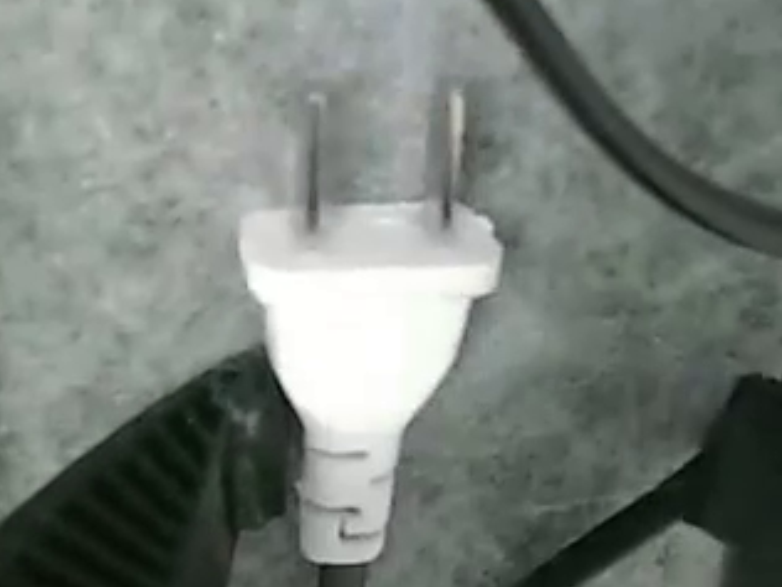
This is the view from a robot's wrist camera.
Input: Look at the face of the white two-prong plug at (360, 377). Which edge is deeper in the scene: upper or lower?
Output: the lower edge
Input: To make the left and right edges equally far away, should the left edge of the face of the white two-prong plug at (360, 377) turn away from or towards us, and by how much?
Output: turn it 6° away from us
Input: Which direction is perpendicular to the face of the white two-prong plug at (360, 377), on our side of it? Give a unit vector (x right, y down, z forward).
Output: [0.11, 0.47, -0.88]
